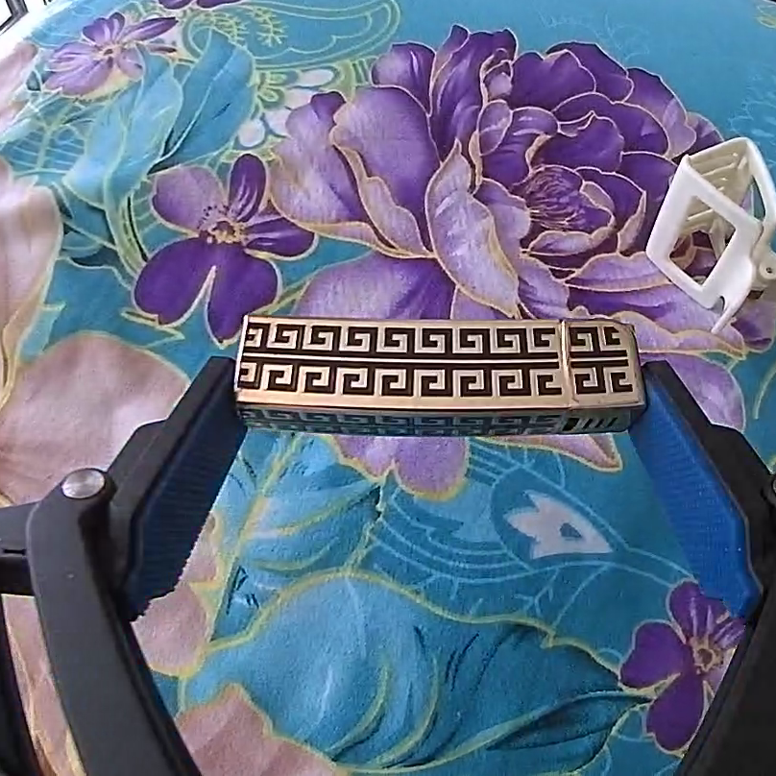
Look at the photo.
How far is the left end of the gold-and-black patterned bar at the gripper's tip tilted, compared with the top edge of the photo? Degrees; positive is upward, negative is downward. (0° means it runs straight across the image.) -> -1
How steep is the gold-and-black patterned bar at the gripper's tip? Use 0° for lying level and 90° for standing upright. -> 1°.
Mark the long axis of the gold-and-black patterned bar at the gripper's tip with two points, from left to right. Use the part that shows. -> (233, 376) and (647, 371)
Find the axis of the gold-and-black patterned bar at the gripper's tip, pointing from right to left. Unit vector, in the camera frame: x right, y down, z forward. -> [-1.00, 0.00, 0.06]
